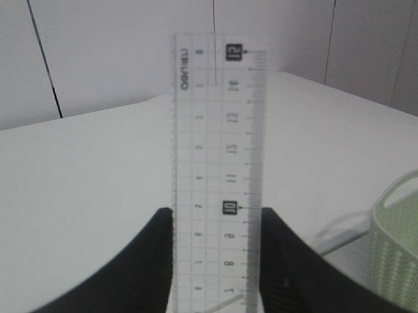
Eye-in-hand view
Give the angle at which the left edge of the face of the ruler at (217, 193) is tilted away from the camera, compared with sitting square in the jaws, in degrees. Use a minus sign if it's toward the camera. 7
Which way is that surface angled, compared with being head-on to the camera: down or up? down
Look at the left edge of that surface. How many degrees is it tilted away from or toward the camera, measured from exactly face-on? away by 7 degrees
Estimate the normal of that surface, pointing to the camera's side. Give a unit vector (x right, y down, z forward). (-0.13, 0.22, -0.97)
